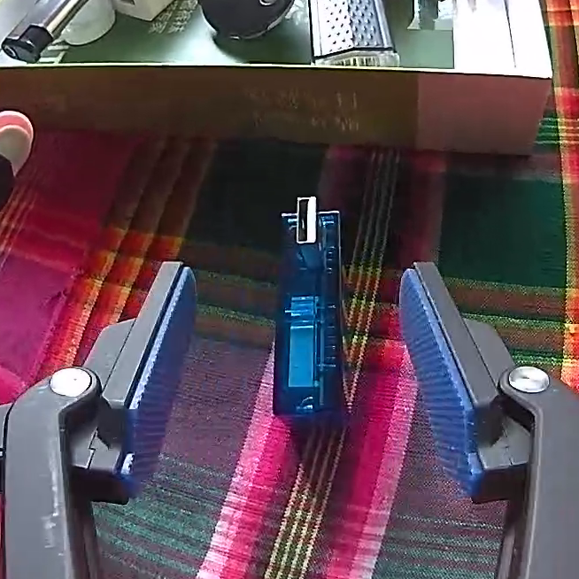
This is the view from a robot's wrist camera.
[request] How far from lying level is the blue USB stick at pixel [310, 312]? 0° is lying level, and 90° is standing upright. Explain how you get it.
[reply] Ends: upper [313, 197]; lower [305, 427]
Axis, lower to upper (right, down, forward): (0.05, -0.92, 0.38)
Up: (-0.17, -0.40, -0.90)
Result: 1 degree
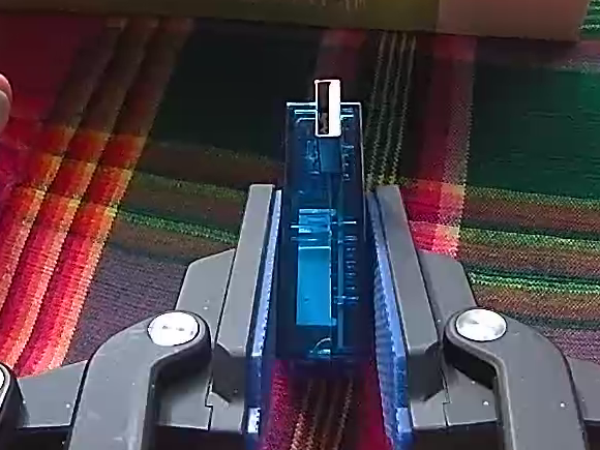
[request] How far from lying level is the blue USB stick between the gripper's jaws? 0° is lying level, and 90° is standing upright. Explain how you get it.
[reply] Ends: lower [324, 366]; upper [321, 80]
Axis, upper to lower (right, down, forward): (0.00, 0.98, -0.22)
Up: (-0.13, -0.39, -0.91)
Result: 11 degrees
